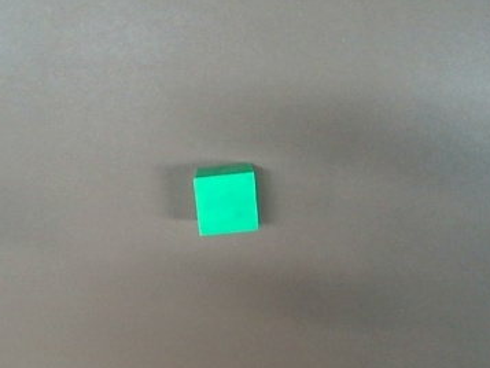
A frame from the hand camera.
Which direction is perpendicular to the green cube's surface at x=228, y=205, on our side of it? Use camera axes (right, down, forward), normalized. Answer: [-0.02, 0.18, -0.98]
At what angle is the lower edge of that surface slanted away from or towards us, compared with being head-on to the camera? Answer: Away by 13 deg.
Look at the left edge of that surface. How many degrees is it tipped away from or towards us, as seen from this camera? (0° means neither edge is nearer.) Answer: Away by 3 deg.
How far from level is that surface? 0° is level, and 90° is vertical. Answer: 3 deg.
